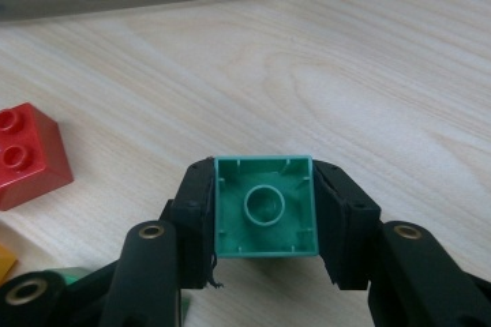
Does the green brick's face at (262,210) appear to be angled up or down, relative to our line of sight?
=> up
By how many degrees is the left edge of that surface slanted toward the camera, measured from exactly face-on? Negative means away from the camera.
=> 3
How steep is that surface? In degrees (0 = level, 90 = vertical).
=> 1°
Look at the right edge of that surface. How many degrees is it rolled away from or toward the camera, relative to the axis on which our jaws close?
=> 2° toward
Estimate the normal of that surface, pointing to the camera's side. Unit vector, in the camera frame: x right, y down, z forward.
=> (-0.01, -0.32, -0.95)
